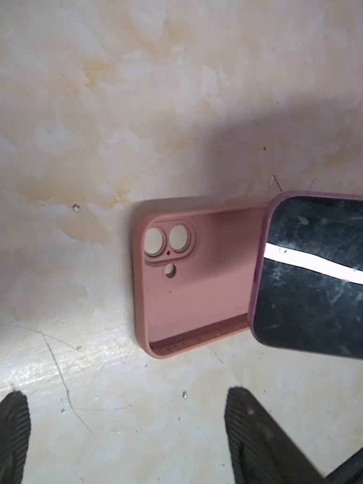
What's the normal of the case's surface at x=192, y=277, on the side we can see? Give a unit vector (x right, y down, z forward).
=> x=0.61, y=0.06, z=-0.79
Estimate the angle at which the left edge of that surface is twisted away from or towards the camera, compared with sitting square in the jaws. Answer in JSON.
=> {"direction": "towards", "degrees": 27}
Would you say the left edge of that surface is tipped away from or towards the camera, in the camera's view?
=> towards
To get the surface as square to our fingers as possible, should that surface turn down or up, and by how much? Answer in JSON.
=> {"turn": "down", "degrees": 24}
